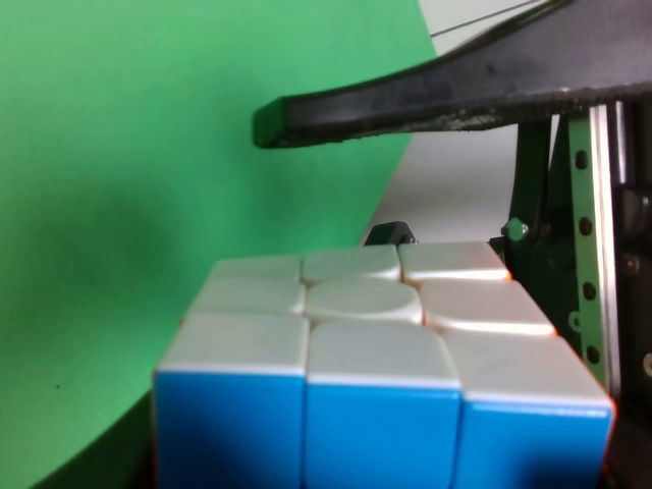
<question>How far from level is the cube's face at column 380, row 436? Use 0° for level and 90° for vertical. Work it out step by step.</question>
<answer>Normal (right, down, forward): (-0.09, 0.32, -0.94)
Up: (0.77, -0.05, -0.64)
Result: 59°</answer>
